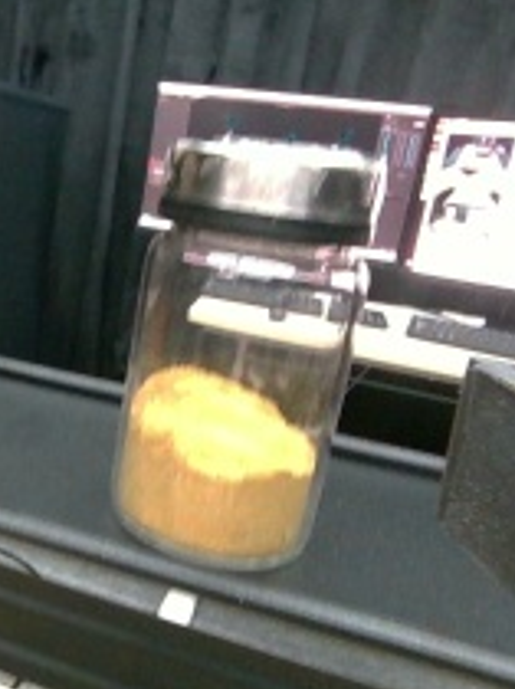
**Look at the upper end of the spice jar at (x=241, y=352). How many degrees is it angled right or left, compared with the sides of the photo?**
10° right.

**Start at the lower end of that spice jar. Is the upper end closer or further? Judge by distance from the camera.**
Closer.

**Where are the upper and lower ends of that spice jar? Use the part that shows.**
(x=278, y=140) and (x=204, y=563)

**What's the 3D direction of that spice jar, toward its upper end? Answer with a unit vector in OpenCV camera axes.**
(0.17, -0.97, -0.19)

